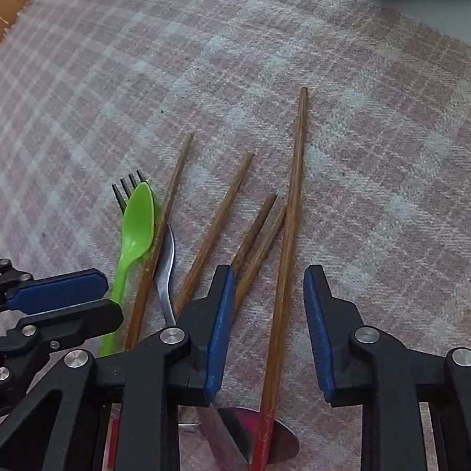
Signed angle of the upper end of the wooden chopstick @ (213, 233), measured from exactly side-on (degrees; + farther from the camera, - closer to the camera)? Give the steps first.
Ends: upper (252, 152); lower (176, 314)
Axis, lower to upper (right, down, forward): [0.43, -0.90, -0.05]
Result: -4
